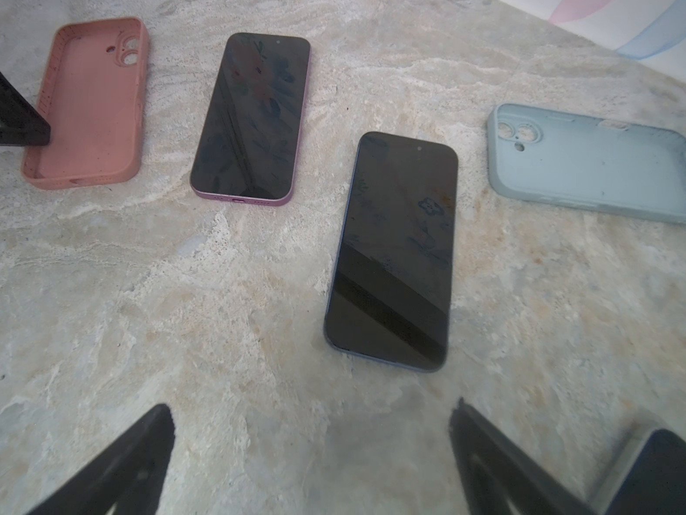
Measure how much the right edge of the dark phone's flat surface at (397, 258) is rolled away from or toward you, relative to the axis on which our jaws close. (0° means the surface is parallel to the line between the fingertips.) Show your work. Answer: Normal (right, down, forward): (0.10, -0.33, -0.94)
Line between the fingertips: (0.99, 0.00, 0.11)
Result: 0°
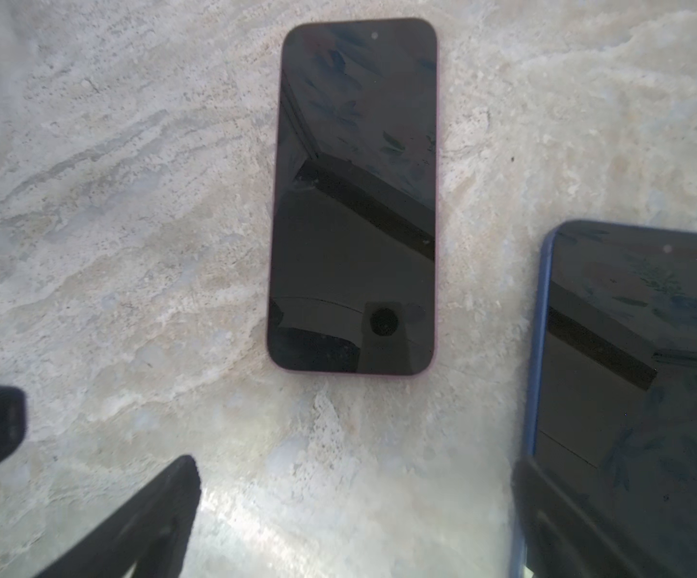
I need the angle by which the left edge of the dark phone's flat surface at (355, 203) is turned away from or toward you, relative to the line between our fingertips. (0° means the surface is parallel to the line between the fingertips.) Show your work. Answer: Normal (right, down, forward): (-0.12, -0.11, -0.99)
Line between the fingertips: (1.00, 0.00, -0.01)
Result: 6° away
